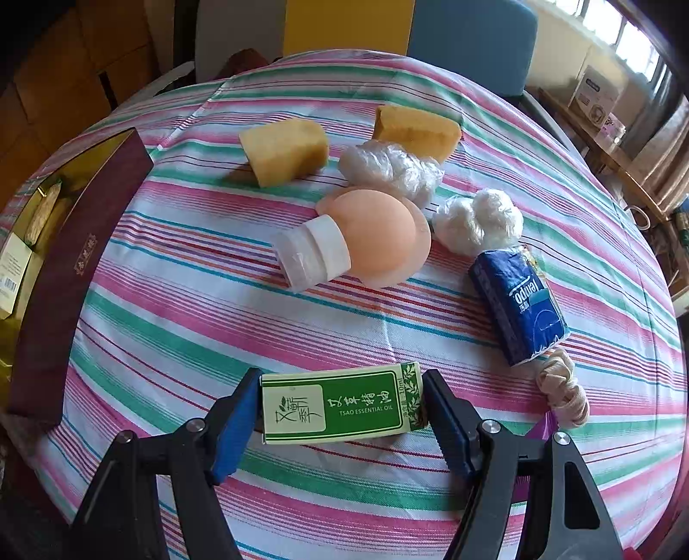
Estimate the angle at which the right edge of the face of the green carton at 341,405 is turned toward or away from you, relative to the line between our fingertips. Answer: Away by 3 degrees
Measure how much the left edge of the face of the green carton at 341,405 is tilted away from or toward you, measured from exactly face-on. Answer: Toward by 3 degrees
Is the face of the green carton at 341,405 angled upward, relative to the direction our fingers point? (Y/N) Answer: Y
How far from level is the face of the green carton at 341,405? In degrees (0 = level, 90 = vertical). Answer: 1 degree
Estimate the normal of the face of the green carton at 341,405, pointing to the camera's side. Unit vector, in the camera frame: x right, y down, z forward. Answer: [0.07, -0.48, -0.87]
